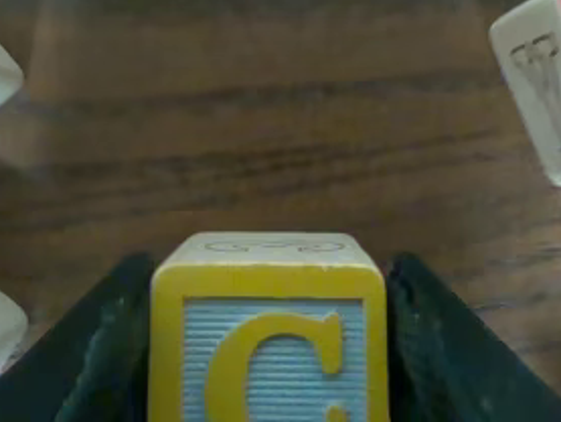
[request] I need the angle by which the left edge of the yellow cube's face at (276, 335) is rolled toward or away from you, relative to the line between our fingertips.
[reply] 1° away
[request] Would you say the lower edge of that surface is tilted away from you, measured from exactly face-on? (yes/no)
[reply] yes
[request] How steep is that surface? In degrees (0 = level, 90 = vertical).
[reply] 1°
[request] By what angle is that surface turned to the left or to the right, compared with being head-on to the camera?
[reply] 1° right
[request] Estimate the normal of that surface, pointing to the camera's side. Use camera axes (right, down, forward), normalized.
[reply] (0.02, 0.07, -1.00)
